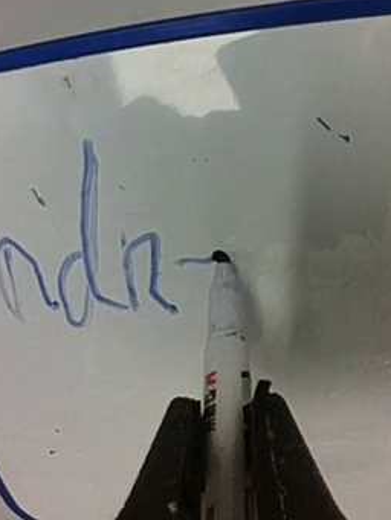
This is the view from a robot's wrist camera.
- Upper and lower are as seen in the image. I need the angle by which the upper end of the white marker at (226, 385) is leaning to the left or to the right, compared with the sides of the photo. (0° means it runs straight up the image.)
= To the right by 1 deg
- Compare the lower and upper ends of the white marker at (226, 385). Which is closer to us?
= The lower end
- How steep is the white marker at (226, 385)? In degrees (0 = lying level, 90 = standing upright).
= 35 deg
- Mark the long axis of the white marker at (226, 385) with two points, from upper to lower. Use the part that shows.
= (228, 250) and (224, 519)
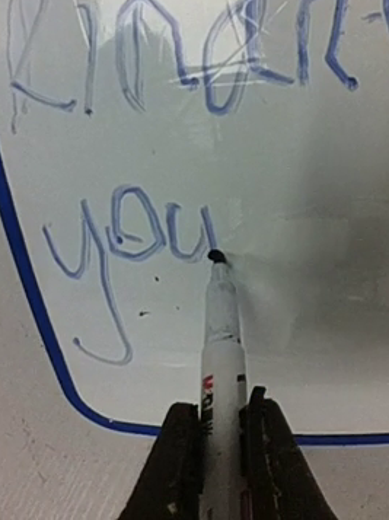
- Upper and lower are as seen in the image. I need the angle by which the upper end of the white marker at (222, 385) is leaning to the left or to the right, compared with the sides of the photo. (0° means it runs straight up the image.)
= 0 deg
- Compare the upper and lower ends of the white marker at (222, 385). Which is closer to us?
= The lower end
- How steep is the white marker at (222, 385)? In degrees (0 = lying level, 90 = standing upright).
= 34 deg
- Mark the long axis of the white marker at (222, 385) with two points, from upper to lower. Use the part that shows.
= (222, 251) and (222, 519)
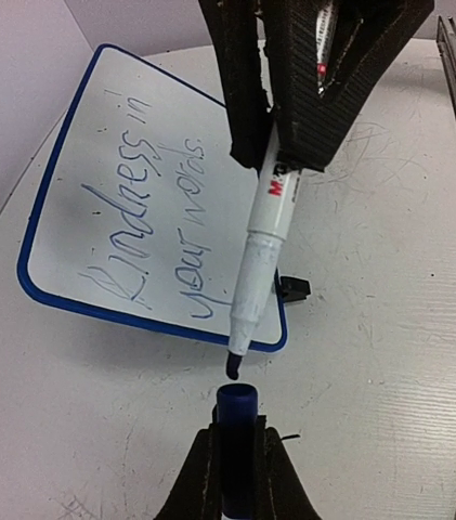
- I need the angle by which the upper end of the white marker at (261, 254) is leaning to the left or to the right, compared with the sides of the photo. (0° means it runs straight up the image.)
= To the right by 13 deg
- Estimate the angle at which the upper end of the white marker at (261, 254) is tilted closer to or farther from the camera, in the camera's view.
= Closer to the camera by 1 deg
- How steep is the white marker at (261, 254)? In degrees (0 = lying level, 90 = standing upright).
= 26 deg
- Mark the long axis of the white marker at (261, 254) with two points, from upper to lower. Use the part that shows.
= (290, 129) and (231, 378)
